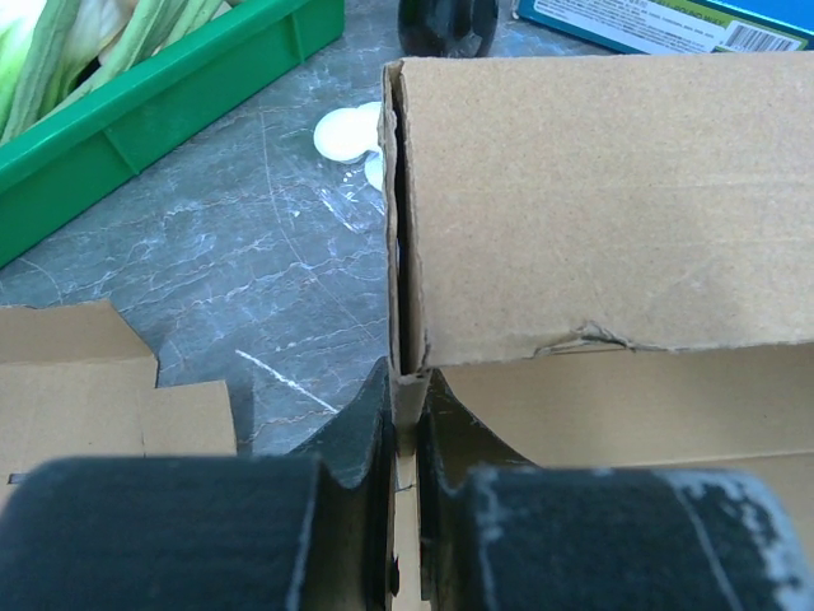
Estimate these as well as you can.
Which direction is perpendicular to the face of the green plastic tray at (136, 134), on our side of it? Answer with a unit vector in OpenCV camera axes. (0.71, 0.70, -0.10)
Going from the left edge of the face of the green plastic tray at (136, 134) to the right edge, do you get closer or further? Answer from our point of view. further
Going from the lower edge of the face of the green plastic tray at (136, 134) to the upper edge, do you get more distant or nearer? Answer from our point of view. nearer
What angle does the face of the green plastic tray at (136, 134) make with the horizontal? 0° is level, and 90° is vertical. 81°
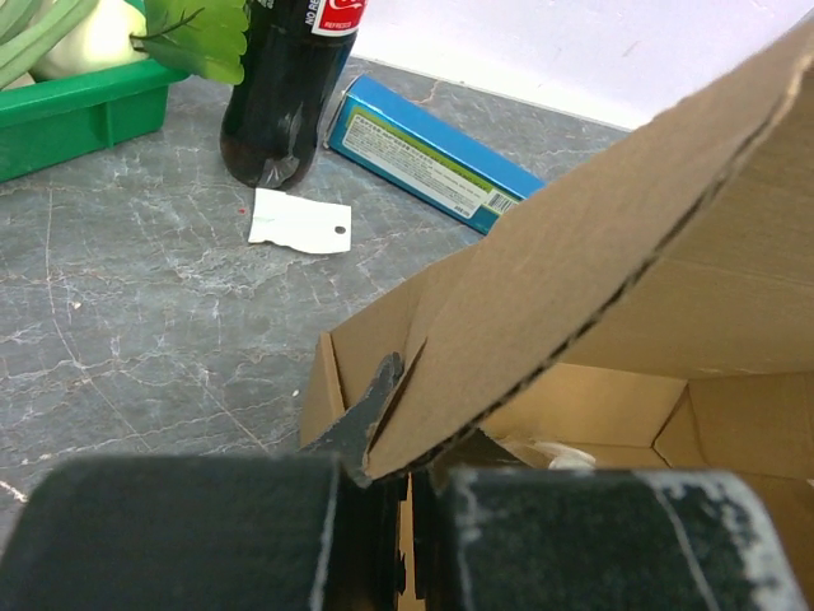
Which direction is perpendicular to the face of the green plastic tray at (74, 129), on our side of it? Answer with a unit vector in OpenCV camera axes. (0.65, 0.76, 0.06)
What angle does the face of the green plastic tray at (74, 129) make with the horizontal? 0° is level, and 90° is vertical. 80°
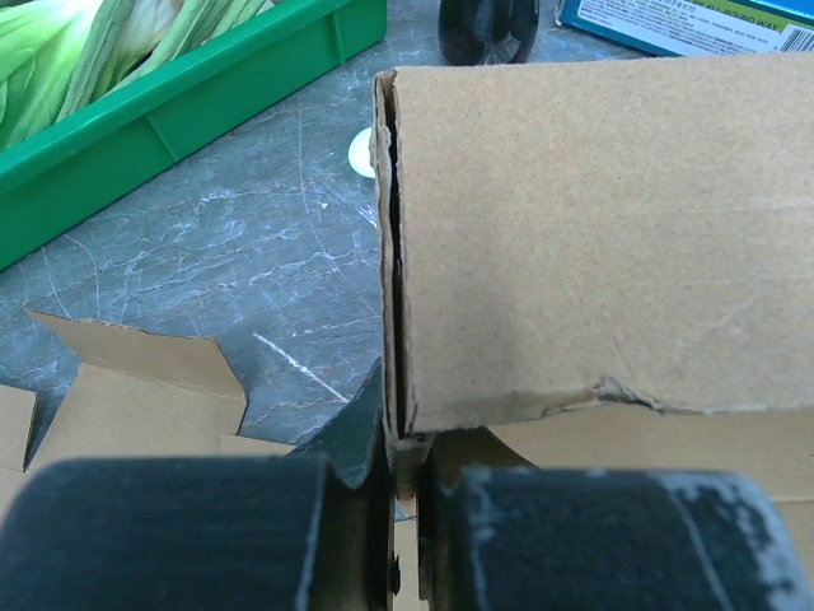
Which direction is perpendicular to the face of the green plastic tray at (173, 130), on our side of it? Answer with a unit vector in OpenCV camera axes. (0.66, 0.73, -0.19)
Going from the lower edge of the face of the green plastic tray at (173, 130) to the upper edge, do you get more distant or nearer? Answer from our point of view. nearer
